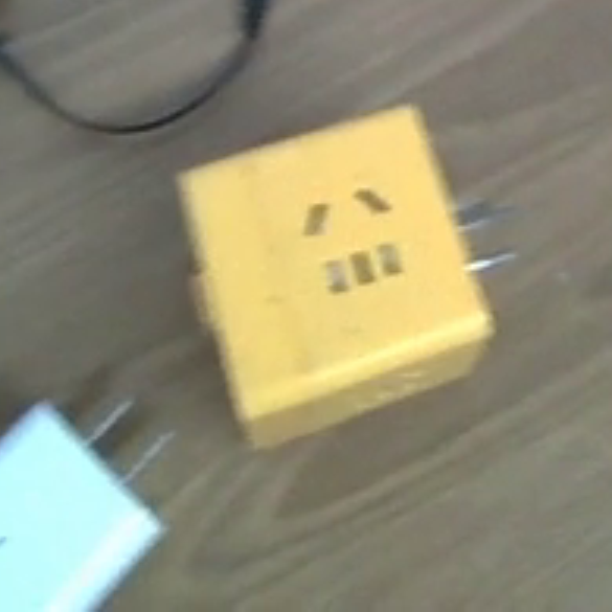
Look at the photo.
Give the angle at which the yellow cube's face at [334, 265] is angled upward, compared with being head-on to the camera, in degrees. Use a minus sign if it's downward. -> 15
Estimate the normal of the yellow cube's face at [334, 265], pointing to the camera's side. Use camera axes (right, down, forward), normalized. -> (0.00, -0.22, -0.97)
